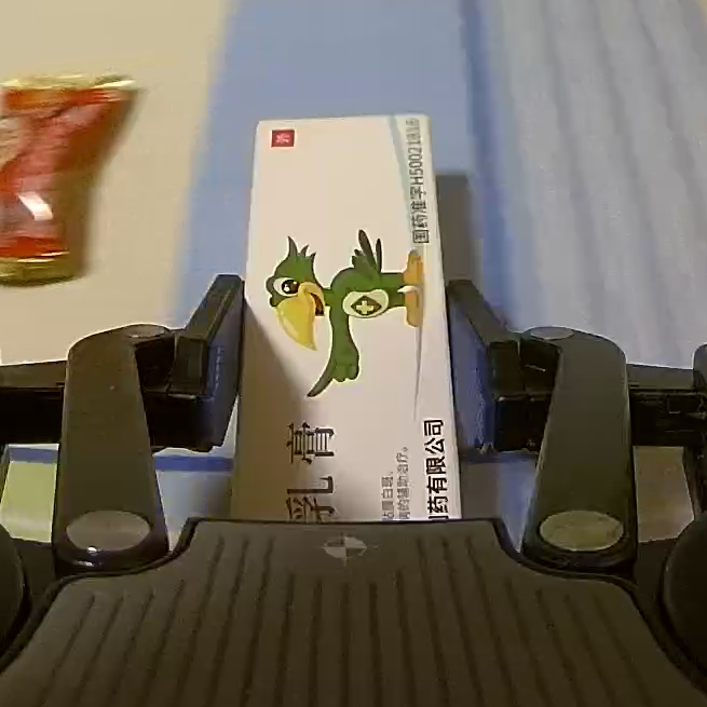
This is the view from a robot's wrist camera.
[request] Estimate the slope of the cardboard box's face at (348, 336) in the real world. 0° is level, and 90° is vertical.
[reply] 7°
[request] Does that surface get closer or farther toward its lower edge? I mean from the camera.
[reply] closer
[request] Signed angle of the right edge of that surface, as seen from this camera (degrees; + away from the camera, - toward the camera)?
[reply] -2
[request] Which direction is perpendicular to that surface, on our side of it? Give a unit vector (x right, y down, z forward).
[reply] [-0.02, -0.32, -0.95]
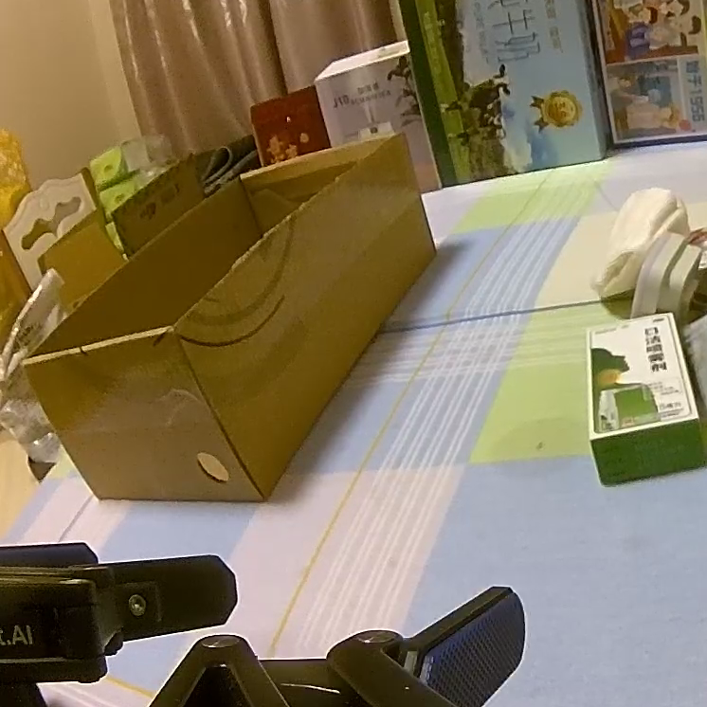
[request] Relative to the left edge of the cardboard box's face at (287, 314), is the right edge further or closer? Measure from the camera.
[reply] further
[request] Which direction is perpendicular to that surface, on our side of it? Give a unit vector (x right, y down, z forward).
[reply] [0.83, -0.07, -0.55]
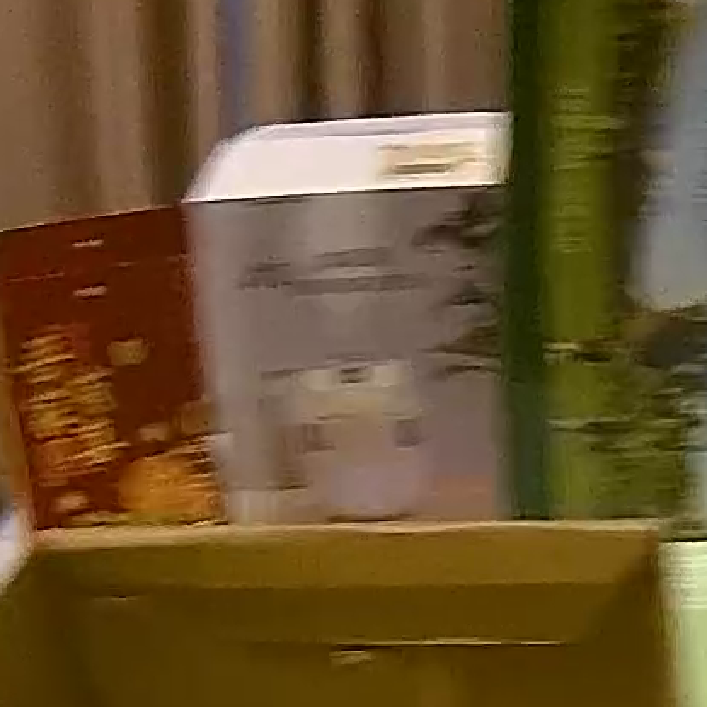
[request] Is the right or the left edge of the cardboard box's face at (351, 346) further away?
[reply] left
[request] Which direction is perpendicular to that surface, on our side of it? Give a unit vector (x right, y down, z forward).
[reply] [-0.13, 0.40, -0.91]
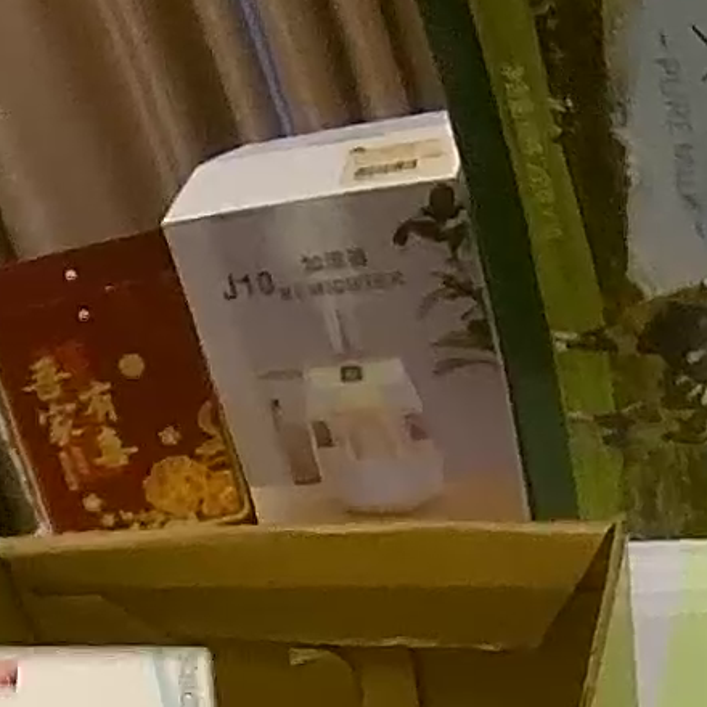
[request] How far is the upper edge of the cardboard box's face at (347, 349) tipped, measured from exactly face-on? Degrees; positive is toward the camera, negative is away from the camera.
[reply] 25
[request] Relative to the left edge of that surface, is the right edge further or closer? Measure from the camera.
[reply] closer
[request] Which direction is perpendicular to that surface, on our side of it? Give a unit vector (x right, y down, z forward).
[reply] [-0.20, 0.41, -0.89]
